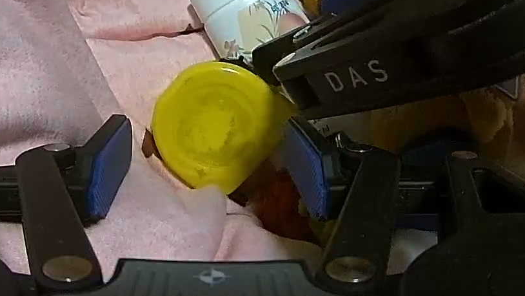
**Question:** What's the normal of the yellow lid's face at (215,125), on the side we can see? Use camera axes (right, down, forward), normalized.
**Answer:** x=0.00, y=0.20, z=-0.98

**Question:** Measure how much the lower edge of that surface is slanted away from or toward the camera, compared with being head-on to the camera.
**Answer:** away from the camera by 9 degrees

